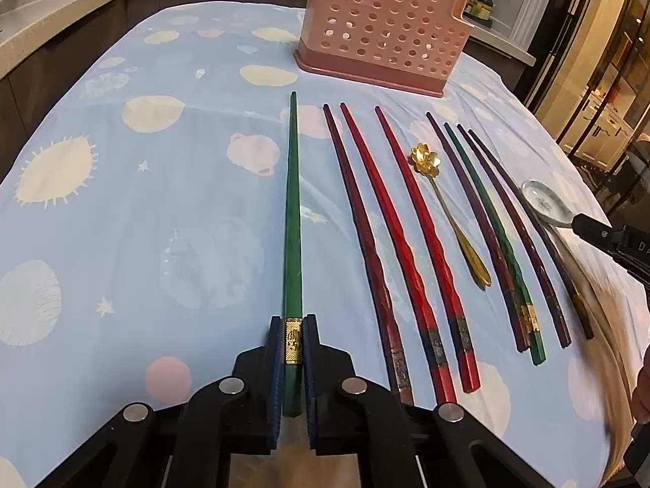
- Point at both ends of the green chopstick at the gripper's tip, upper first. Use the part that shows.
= column 293, row 91 and column 293, row 416
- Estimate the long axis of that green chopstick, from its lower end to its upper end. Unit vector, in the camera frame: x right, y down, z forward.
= (-0.06, -0.80, 0.60)
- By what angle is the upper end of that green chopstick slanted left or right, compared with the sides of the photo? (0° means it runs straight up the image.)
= 0 degrees
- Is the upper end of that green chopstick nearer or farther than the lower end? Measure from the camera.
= farther
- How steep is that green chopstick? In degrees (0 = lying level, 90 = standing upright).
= 2 degrees
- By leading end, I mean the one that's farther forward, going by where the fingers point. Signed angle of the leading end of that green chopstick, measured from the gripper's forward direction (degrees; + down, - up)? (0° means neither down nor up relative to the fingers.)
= -37
